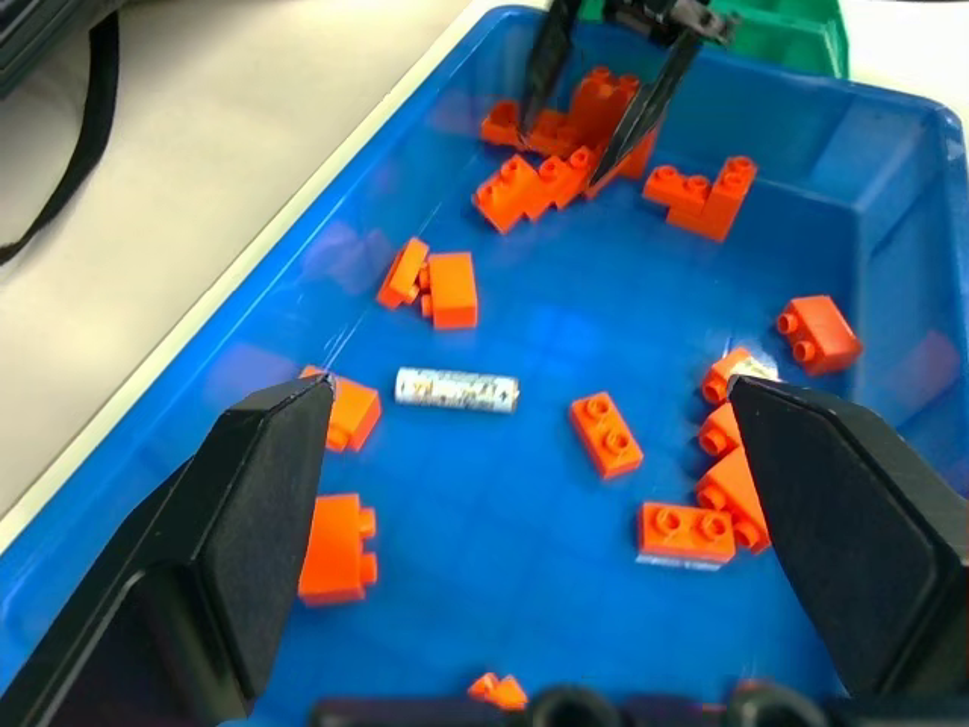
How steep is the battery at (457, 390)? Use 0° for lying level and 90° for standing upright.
2°

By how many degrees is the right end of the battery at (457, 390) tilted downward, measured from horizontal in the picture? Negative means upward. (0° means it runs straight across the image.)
5

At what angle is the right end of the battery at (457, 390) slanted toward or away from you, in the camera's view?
Toward by 5°

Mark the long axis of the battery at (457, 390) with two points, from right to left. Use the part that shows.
(518, 395) and (396, 385)

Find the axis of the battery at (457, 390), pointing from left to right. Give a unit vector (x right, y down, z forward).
x=1.00, y=0.08, z=-0.05

